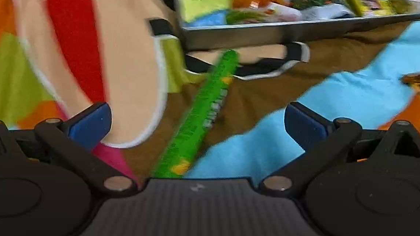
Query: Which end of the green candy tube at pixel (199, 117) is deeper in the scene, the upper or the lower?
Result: upper
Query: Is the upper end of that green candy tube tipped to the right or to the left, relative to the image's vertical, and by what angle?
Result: 28° right
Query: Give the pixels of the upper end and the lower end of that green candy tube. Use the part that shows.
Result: (234, 50) and (163, 183)
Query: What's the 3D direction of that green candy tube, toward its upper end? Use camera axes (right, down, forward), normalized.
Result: (0.37, -0.75, 0.55)
